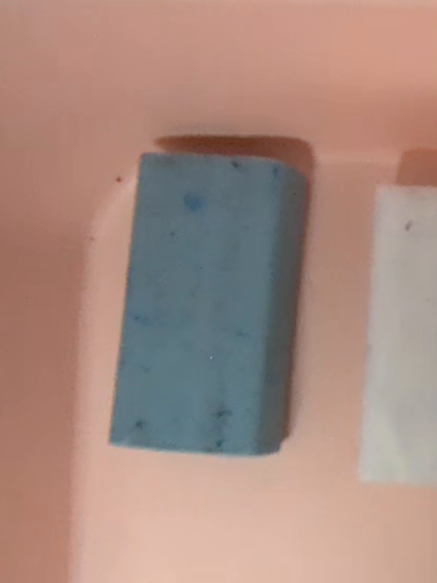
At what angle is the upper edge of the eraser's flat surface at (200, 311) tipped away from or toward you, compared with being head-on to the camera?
away by 2 degrees
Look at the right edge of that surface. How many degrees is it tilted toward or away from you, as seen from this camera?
toward by 32 degrees
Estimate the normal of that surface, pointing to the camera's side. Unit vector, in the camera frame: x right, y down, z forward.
x=-0.51, y=-0.06, z=-0.86
